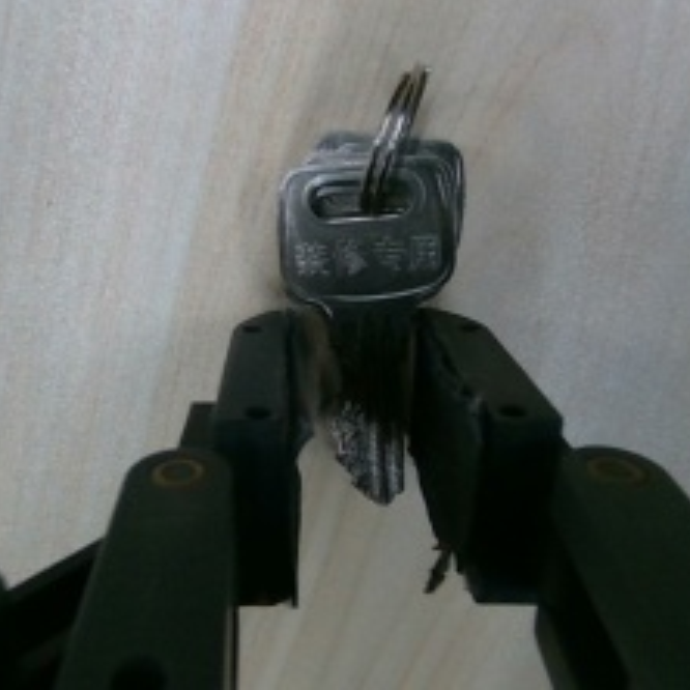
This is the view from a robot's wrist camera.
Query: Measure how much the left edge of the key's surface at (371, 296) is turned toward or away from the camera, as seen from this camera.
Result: 7 degrees toward
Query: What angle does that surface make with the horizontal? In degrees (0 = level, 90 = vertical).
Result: 2 degrees
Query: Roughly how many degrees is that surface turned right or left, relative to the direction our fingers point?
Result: 1 degree right
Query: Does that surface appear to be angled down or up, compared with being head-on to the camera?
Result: down
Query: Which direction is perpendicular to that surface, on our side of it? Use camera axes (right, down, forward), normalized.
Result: (0.08, 0.30, -0.95)
